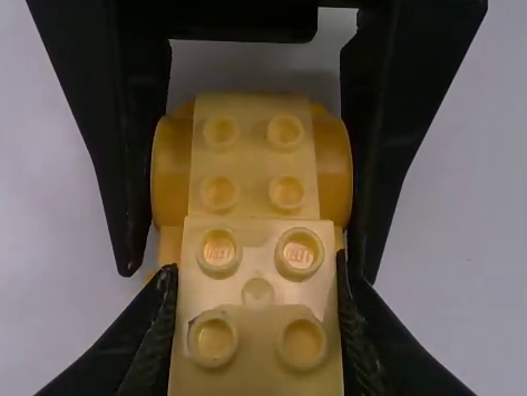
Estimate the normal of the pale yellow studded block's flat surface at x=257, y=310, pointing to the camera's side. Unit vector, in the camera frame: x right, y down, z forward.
[0.01, -0.30, -0.95]
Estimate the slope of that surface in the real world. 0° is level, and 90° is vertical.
2 degrees.
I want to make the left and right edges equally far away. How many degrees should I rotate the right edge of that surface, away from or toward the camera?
0 degrees.
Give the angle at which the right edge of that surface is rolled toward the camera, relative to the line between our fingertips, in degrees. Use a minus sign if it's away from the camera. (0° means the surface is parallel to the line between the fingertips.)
1
